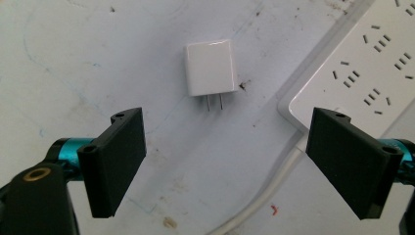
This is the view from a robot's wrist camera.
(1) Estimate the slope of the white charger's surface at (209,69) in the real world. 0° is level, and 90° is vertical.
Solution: 2 degrees
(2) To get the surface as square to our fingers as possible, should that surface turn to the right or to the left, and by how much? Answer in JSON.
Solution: {"turn": "right", "degrees": 1}
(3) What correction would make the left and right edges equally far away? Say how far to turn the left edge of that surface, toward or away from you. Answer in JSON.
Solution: {"turn": "none", "degrees": 0}
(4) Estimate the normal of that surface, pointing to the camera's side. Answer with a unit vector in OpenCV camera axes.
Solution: x=-0.02, y=0.05, z=-1.00
